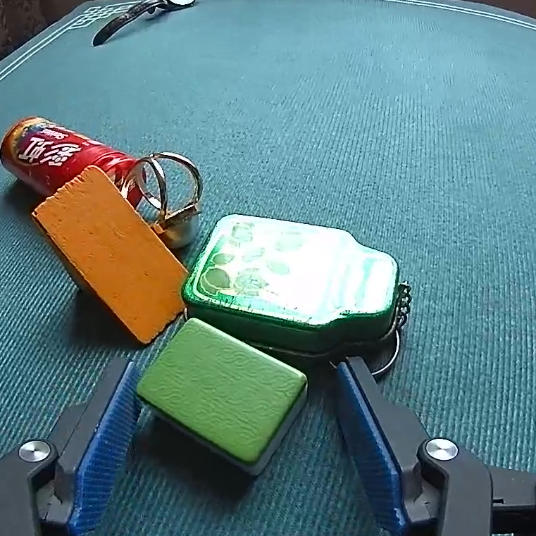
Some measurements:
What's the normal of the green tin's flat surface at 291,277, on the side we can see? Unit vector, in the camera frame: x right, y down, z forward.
[-0.10, -0.62, -0.78]

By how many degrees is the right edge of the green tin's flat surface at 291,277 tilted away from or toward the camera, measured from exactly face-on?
Toward the camera by 4 deg.

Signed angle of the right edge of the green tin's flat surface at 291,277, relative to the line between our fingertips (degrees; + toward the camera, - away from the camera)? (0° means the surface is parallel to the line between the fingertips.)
9

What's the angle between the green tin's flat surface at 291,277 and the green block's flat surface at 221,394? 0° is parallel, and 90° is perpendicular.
4 deg.

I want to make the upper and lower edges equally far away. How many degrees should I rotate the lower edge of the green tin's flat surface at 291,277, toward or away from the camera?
Turn it away from the camera by 37 deg.

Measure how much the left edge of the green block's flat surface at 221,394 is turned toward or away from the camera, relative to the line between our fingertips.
Away from the camera by 7 deg.

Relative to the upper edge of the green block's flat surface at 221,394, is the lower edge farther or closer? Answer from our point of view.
Closer.

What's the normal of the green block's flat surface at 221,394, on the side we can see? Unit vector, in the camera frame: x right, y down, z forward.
[-0.07, -0.58, -0.81]

